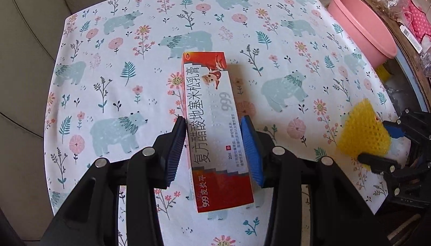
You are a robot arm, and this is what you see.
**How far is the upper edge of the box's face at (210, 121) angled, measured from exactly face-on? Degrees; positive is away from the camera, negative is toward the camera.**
19

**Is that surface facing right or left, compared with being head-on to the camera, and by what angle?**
5 degrees right

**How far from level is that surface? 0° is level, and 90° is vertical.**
3 degrees

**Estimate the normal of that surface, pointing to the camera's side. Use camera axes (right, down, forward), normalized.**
(0.11, -0.31, -0.94)

